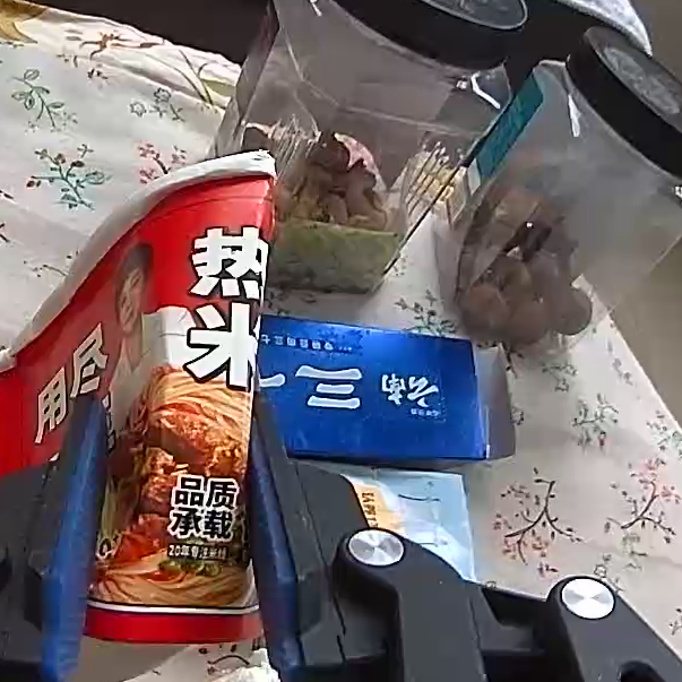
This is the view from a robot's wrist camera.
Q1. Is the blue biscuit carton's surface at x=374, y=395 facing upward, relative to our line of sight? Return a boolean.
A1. true

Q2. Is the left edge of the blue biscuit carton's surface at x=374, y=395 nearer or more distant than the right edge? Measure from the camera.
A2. nearer

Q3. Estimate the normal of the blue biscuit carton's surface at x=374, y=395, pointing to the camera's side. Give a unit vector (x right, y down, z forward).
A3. x=0.44, y=-0.40, z=-0.80

